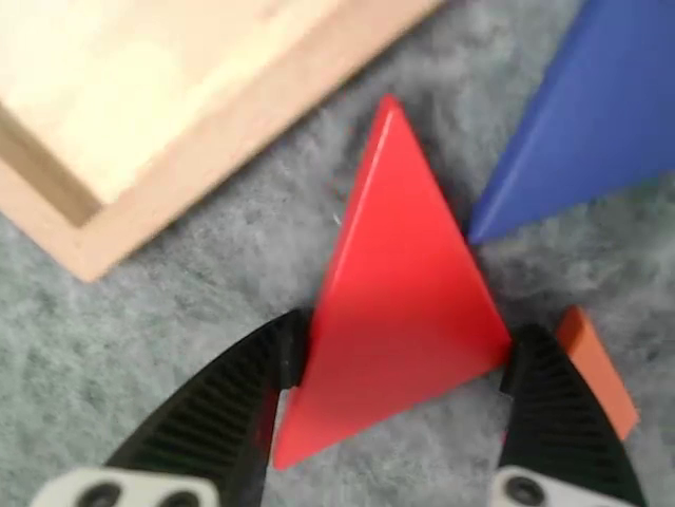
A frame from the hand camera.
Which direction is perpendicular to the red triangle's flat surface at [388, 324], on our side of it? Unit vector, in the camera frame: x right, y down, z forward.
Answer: (0.02, 0.49, -0.87)
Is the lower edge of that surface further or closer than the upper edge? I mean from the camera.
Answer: Further.
